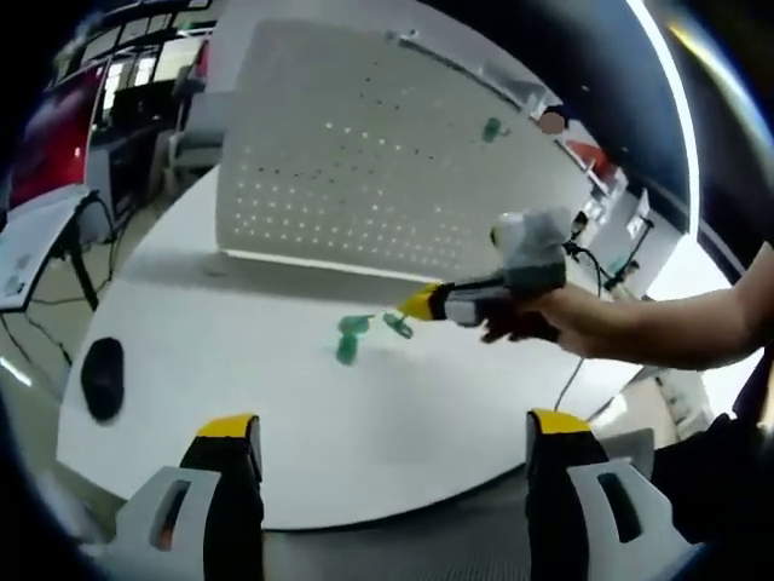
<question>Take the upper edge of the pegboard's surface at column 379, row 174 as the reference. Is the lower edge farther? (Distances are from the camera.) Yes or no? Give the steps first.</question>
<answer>Normal (right, down, forward): (0.23, 0.67, -0.70)
Result: Yes.</answer>
